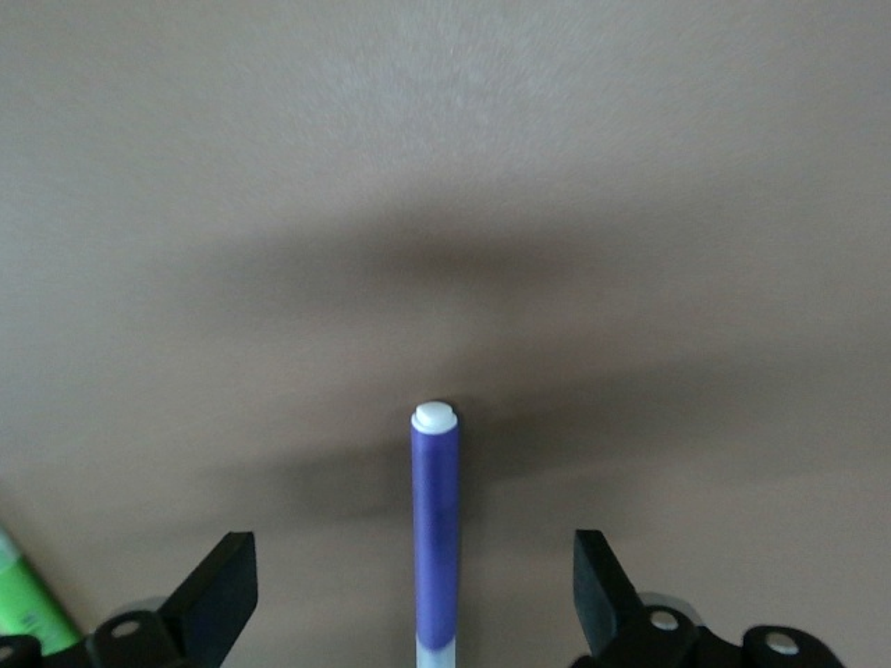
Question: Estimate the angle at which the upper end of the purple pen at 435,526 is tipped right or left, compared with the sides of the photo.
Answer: 0 degrees

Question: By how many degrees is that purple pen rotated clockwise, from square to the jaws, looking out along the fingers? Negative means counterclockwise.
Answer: 1

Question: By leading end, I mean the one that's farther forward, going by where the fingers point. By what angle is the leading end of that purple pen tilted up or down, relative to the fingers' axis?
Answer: Down by 75 degrees

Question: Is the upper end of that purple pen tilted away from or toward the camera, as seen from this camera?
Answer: Toward the camera

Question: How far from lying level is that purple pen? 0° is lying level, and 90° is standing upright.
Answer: 1 degree

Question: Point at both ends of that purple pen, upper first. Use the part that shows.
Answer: 434,402 and 437,667

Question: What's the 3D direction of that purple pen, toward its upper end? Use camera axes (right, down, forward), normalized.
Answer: [0.00, -0.95, -0.33]

